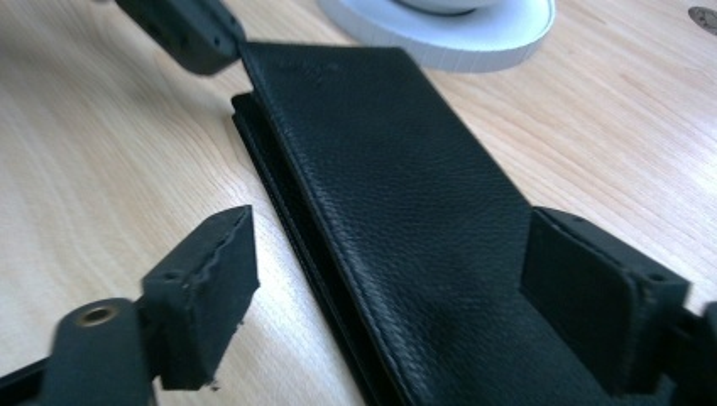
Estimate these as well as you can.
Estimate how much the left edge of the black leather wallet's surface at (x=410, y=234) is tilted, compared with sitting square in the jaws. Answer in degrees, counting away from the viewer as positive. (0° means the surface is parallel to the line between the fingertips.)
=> -13
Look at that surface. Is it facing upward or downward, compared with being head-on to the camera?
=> Upward.
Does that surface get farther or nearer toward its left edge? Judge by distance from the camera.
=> Nearer.
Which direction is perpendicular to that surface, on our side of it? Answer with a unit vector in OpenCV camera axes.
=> x=0.24, y=-0.52, z=-0.82
